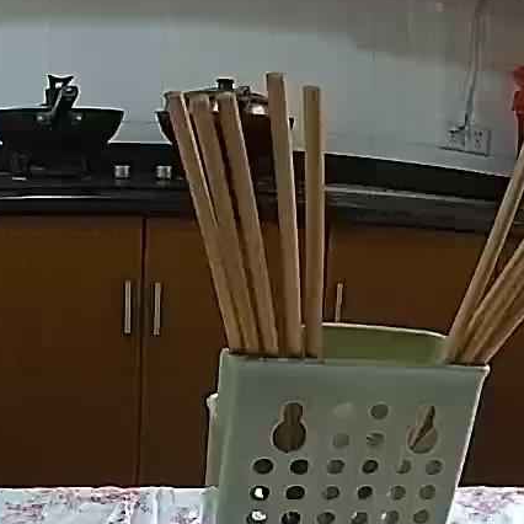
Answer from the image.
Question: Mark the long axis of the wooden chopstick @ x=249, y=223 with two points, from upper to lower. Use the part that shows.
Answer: x=222, y=91 and x=273, y=356

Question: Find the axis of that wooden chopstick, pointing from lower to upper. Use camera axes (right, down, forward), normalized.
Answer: [-0.14, -0.83, -0.54]

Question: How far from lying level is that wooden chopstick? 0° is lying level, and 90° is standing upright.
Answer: 62 degrees

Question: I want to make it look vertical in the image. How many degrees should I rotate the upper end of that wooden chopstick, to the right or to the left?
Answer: Turn it 11 degrees right

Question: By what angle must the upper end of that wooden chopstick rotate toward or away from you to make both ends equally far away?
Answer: Turn it 31 degrees away from me

